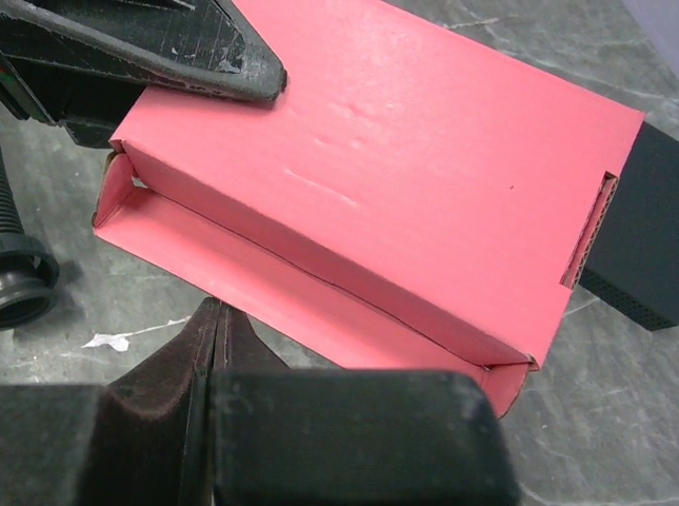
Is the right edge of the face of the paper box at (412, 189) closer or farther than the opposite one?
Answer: farther
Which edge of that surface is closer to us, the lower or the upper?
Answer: lower
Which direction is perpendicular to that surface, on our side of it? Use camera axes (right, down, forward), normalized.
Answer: [0.16, -0.24, -0.96]
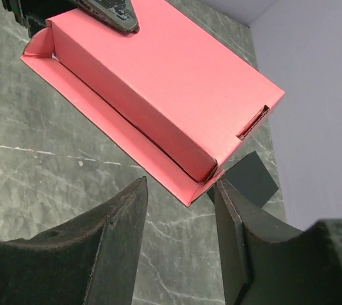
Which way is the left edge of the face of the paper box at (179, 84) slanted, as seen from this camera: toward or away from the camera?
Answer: toward
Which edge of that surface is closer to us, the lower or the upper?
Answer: lower
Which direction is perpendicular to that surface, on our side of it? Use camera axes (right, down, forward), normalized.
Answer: [0.20, -0.49, -0.85]
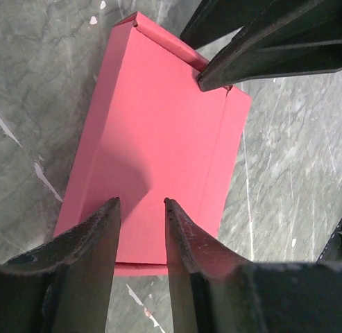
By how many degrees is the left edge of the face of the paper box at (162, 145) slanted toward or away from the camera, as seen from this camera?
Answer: 37 degrees toward
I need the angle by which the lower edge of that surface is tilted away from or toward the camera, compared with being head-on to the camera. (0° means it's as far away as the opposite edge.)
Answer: 4 degrees away
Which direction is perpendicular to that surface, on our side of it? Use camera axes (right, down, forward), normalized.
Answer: [0.63, 0.12, -0.77]
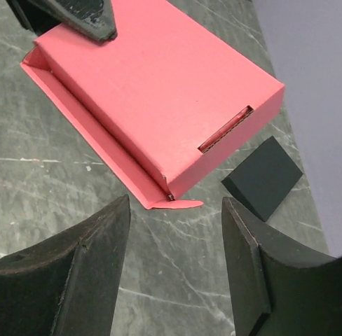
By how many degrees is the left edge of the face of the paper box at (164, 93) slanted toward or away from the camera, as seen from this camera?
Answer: 10 degrees away
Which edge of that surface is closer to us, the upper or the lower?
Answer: lower
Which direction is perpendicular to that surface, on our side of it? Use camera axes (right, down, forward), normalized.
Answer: [-0.13, -0.41, -0.90]
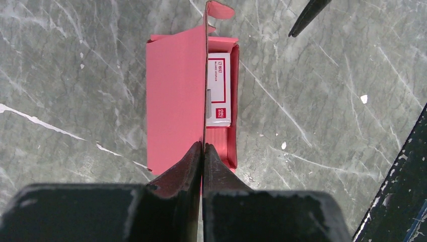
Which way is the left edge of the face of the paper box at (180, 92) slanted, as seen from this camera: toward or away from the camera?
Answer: away
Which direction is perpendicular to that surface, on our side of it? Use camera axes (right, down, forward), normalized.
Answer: [-0.63, 0.05, -0.78]
